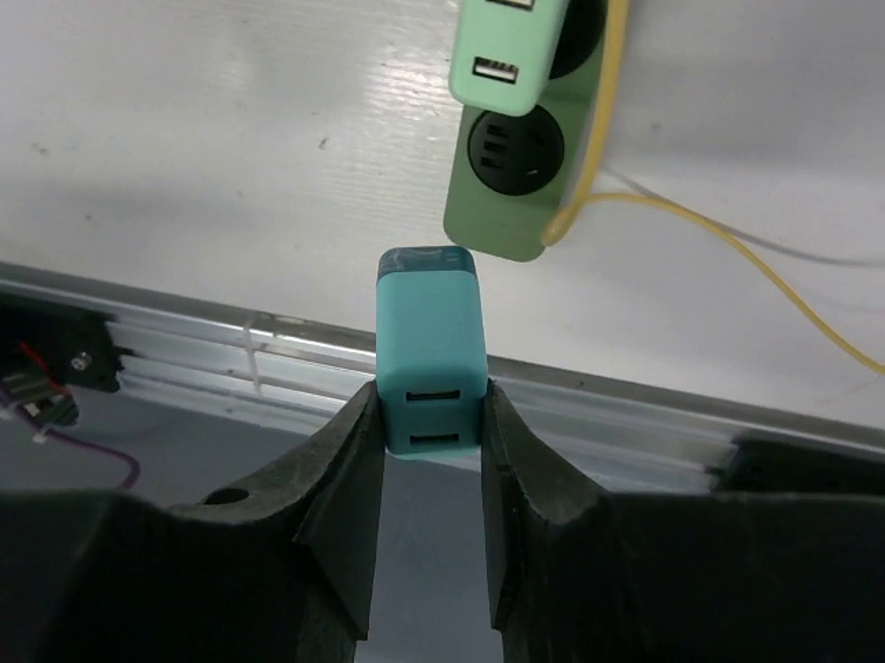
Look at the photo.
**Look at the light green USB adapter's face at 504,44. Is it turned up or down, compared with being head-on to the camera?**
Down.

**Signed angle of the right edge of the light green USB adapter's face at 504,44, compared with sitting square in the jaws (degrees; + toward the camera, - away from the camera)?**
12

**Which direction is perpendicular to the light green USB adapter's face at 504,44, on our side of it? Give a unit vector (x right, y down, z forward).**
x=-0.23, y=0.58, z=-0.78

